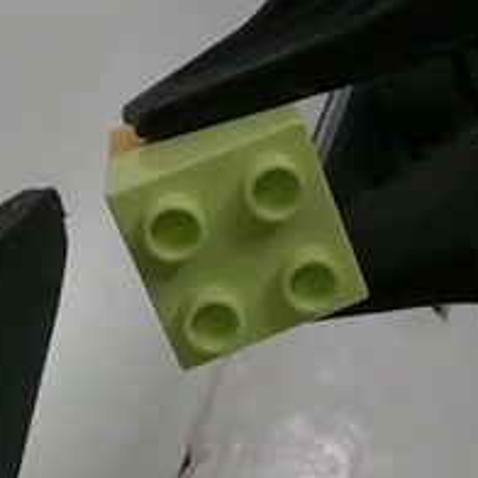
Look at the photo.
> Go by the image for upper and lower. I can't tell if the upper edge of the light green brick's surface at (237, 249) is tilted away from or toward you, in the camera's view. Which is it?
toward me
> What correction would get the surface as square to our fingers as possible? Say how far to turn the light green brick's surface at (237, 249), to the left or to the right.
turn it to the left by 15°
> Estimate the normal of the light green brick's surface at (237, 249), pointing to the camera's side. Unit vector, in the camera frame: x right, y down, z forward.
(0.13, 0.30, -0.94)
